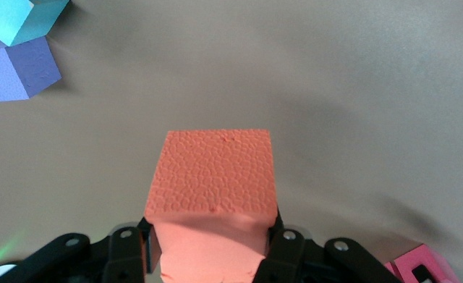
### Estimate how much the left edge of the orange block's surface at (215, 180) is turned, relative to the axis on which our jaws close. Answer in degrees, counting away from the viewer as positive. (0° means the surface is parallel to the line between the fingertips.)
0

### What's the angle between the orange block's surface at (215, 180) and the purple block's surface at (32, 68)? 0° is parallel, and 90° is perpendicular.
84°

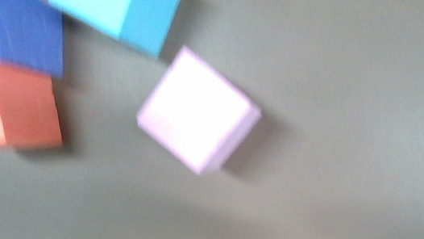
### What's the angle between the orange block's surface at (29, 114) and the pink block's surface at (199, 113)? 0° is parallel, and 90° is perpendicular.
86°

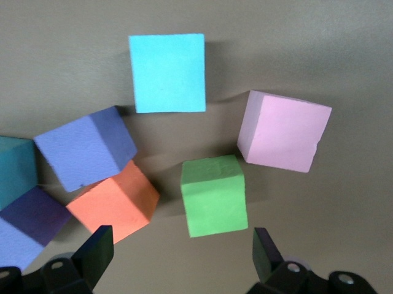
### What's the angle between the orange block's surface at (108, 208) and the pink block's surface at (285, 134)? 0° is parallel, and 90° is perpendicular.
1°

